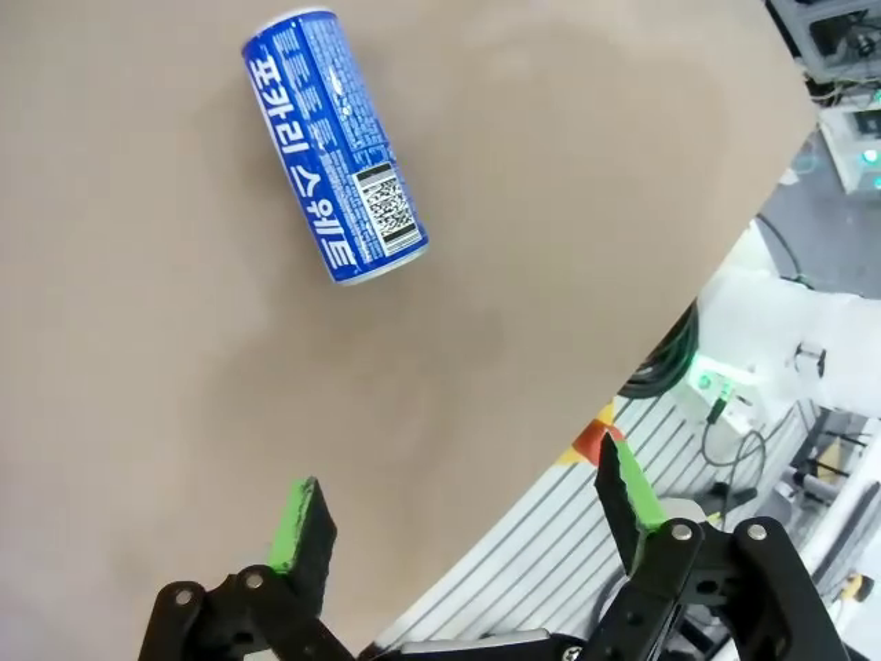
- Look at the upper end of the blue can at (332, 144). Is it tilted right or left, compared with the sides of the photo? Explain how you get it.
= Ends: upper (283, 15); lower (382, 273)
Result: left
